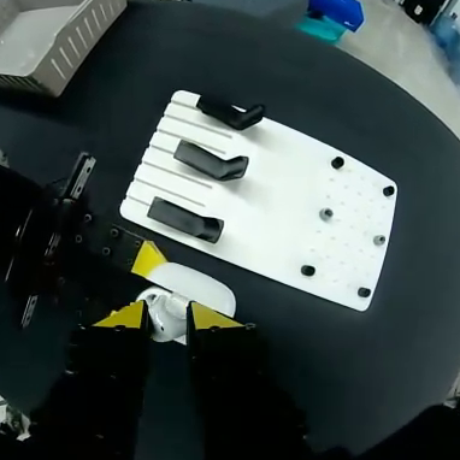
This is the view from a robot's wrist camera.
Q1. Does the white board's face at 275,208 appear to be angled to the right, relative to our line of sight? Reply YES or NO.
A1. YES

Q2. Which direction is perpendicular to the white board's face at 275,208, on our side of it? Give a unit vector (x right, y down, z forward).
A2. x=0.09, y=-0.06, z=-0.99

